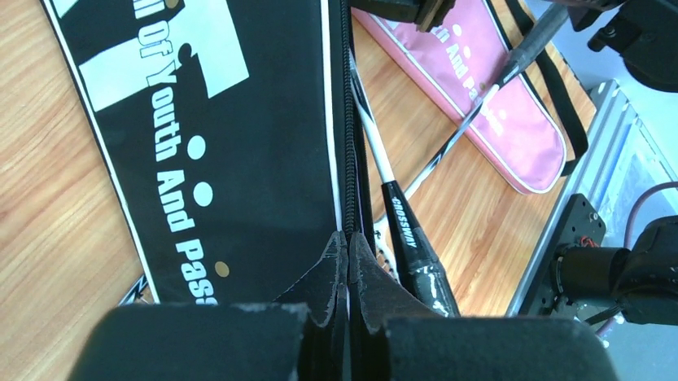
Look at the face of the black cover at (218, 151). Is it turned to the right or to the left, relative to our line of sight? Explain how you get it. Normal (right, down, forward): (-0.43, 0.07, -0.90)
Result: To the left
